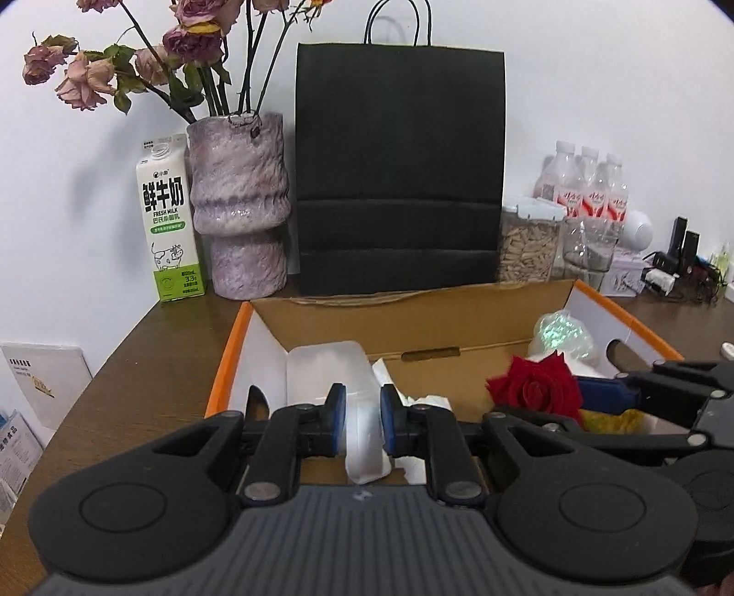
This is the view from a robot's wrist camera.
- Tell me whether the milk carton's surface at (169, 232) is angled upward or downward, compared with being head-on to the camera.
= Down
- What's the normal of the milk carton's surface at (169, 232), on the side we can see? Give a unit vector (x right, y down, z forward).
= [0.33, 0.39, -0.86]
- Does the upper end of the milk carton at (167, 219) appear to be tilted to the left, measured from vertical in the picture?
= Yep
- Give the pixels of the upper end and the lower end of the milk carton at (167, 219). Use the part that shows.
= (158, 138) and (182, 299)
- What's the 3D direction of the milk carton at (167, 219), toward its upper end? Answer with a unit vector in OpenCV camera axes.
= [-0.02, -0.91, -0.41]
